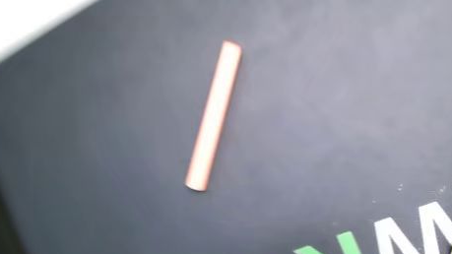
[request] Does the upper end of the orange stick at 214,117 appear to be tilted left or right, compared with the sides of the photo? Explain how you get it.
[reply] Ends: upper 234,42; lower 194,189
Result: right
